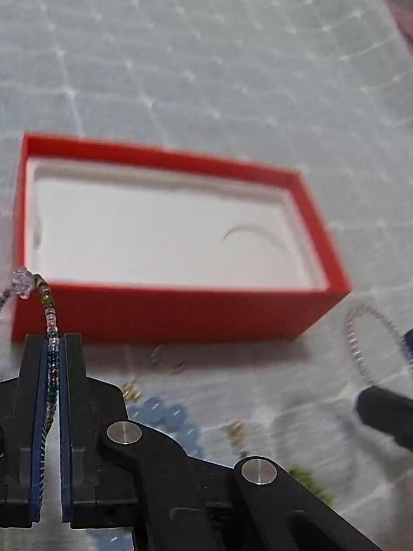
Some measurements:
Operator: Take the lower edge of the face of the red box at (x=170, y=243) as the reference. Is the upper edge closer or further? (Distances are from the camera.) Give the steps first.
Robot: Normal (right, down, forward): (0.46, -0.49, -0.74)
Result: further
